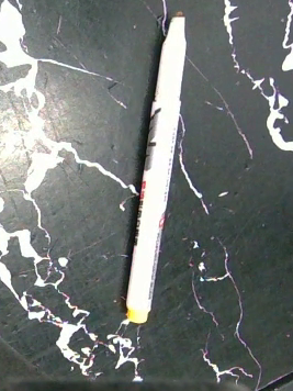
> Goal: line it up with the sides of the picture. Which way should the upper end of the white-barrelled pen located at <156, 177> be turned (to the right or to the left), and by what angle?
turn it left by 8°
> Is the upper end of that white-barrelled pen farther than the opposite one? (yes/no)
no
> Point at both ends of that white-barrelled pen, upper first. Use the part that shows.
<178, 13> and <135, 322>
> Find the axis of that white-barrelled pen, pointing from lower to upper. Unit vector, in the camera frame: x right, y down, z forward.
(0.10, -0.96, -0.26)
